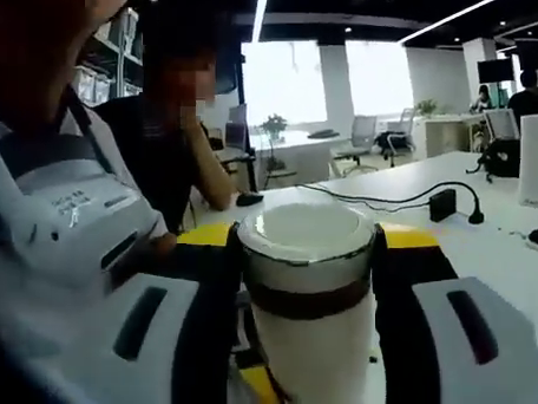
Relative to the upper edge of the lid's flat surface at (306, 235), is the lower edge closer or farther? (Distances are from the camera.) Closer.
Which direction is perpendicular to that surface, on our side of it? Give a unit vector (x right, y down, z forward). (-0.03, -0.91, -0.42)
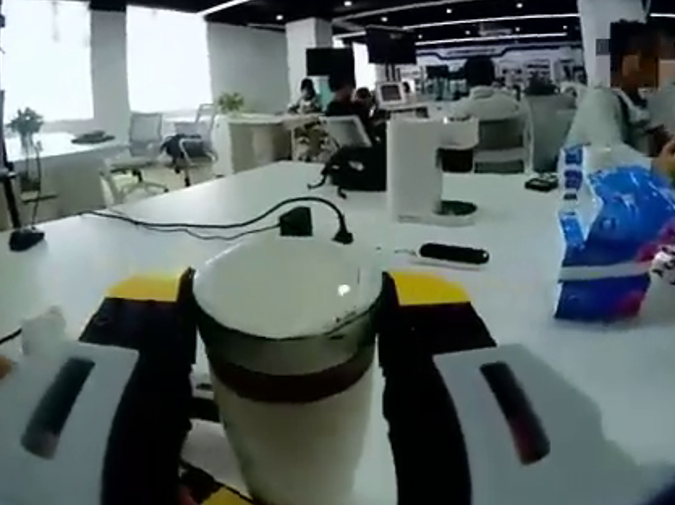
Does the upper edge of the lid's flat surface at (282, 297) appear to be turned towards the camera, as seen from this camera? Nope.
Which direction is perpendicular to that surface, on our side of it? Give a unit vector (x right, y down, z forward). (0.06, -0.80, -0.60)
